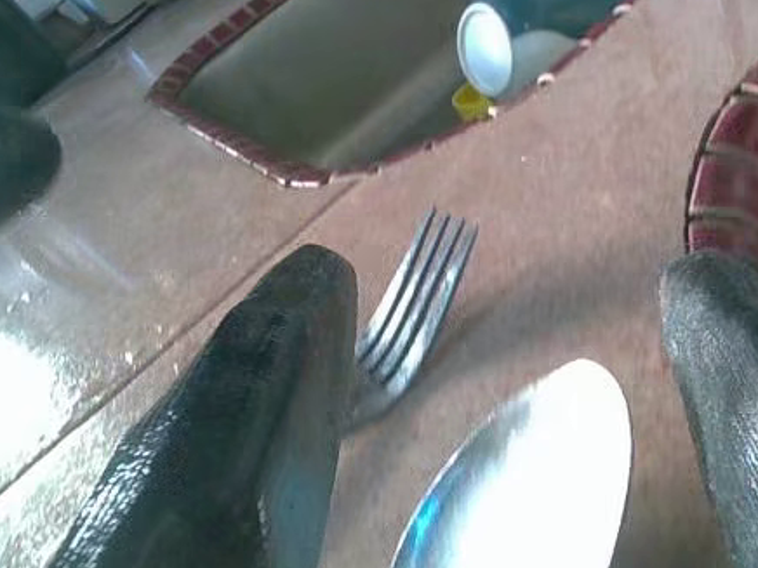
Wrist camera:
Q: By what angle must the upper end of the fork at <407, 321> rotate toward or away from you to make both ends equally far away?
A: turn it 23 degrees toward me
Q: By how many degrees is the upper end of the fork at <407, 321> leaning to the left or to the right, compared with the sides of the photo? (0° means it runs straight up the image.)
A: 24 degrees right
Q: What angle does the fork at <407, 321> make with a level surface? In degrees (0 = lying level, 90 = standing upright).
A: 6 degrees
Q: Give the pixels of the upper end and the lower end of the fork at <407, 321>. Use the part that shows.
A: <455, 215> and <357, 432>
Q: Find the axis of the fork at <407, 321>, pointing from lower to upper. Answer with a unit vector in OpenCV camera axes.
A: x=0.40, y=-0.82, z=0.41
